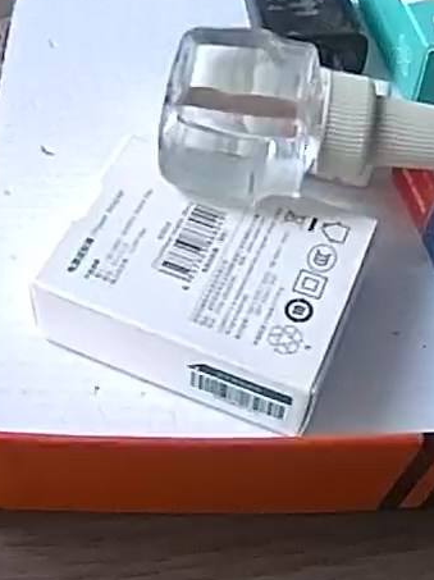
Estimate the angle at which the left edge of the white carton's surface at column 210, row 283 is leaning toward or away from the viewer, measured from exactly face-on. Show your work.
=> Normal (right, down, forward): (0.04, -0.56, -0.83)
Result: 3 degrees toward
